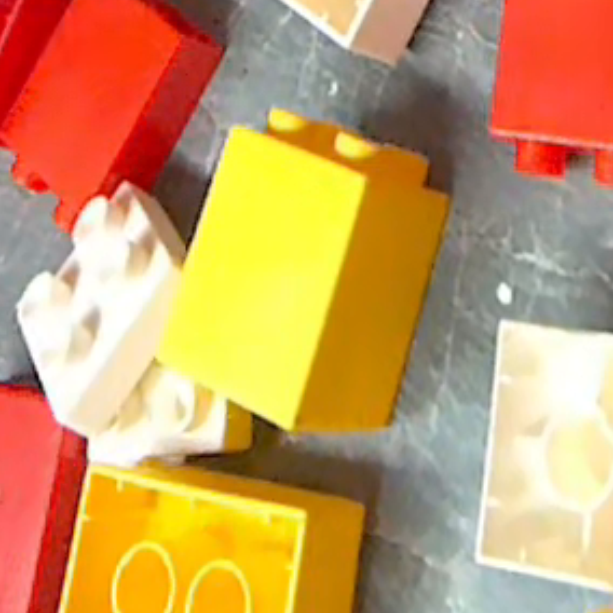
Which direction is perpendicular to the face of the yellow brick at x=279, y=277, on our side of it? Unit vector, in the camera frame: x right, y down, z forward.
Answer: [-0.55, -0.07, -0.83]
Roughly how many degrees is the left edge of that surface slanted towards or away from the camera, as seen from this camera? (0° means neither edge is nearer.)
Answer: 35 deg away.
